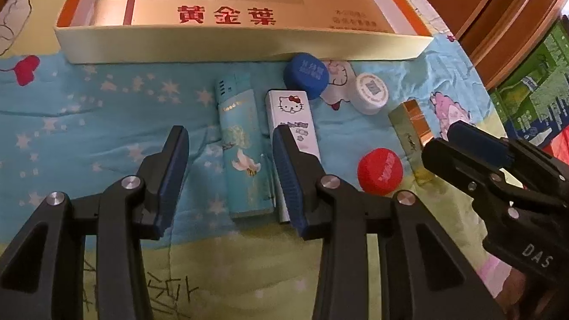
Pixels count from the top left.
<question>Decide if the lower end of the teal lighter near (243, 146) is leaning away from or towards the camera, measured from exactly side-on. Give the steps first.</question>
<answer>Ends: lower (253, 218); upper (233, 73)
Axis, upper to lower (right, down, forward): x=0.19, y=0.95, z=-0.26
Result: towards</answer>
